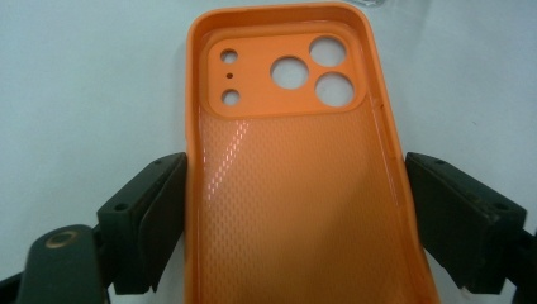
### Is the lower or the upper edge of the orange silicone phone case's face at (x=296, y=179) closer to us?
the lower edge

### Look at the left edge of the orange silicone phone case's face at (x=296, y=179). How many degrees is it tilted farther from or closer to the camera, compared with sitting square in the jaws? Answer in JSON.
{"direction": "none", "degrees": 0}

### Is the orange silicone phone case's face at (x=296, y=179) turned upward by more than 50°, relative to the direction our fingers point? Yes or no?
no

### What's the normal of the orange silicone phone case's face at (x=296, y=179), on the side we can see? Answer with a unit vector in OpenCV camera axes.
(0.00, -0.30, -0.96)

